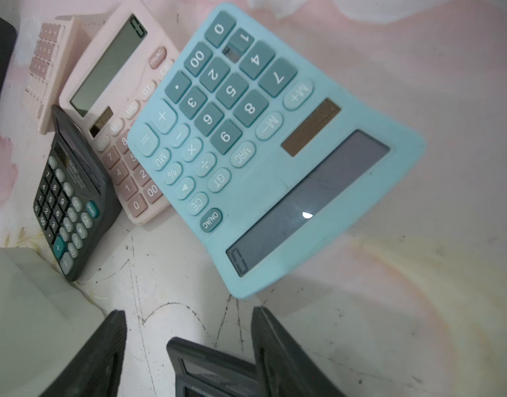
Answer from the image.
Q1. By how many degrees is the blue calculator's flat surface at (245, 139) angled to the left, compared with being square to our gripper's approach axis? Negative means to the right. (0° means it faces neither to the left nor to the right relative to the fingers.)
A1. 28

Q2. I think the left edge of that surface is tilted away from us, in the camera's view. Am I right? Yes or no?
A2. yes

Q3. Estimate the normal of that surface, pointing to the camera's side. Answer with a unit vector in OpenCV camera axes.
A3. x=-0.16, y=0.02, z=-0.99

